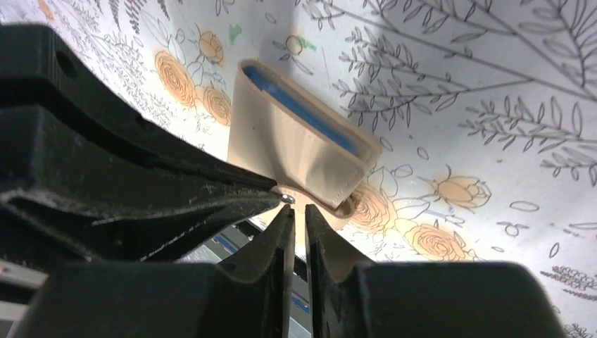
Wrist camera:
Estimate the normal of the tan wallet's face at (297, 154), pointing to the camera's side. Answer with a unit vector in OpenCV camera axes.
[-0.52, 0.56, -0.64]
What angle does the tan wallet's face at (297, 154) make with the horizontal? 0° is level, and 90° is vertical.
6 degrees
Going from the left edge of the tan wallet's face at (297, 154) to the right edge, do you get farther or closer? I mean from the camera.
closer
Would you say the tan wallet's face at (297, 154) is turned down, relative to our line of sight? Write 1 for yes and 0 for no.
1
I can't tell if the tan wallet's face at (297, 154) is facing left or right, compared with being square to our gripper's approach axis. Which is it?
left
